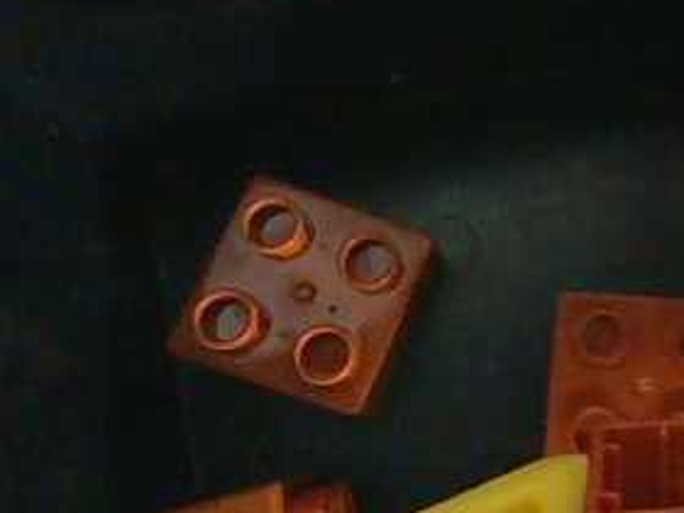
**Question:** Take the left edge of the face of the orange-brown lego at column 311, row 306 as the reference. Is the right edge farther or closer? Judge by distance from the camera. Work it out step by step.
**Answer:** Normal (right, down, forward): (-0.12, -0.10, -0.99)
Result: closer

